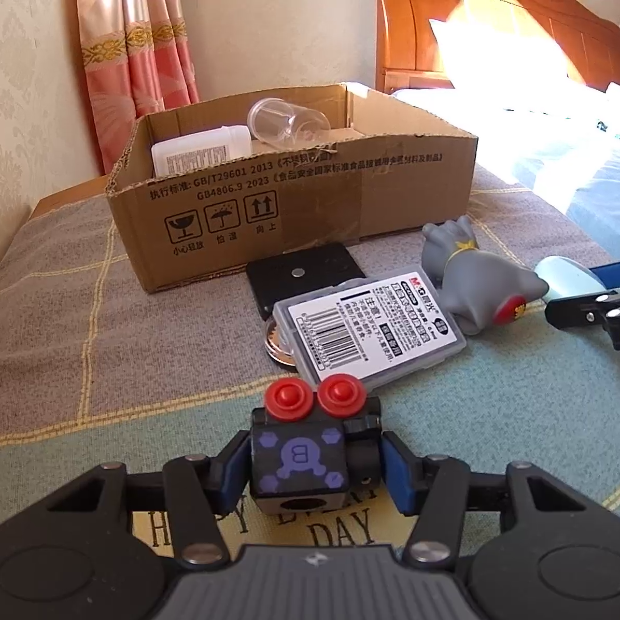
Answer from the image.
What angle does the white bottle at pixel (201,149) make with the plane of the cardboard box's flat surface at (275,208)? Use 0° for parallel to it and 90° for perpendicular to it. 2°
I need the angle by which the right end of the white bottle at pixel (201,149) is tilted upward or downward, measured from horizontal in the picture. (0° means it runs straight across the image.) 14° up
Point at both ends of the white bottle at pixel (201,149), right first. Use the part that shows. (251,138) and (152,163)
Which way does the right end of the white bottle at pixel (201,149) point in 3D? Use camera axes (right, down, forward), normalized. [0.93, -0.28, 0.22]
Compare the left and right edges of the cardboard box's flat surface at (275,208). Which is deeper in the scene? Right
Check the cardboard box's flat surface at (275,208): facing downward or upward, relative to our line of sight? Down
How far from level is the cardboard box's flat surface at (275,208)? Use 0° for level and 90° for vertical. 90°
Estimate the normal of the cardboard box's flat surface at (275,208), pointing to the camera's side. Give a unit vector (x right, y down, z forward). [0.32, 0.64, -0.70]
